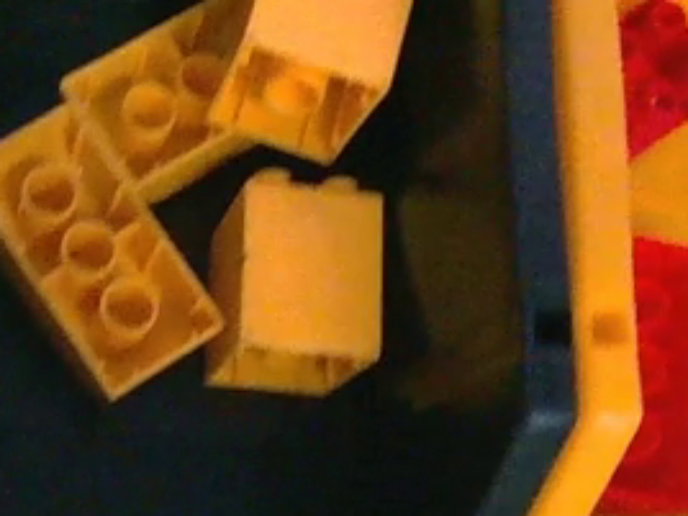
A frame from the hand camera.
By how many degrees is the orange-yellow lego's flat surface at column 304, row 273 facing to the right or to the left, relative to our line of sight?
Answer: 20° to the right
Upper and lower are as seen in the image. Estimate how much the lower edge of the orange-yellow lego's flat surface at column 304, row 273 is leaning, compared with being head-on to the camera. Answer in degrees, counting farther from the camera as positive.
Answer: -22
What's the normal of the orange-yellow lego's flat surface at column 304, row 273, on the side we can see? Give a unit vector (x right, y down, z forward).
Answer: (0.35, -0.36, -0.87)
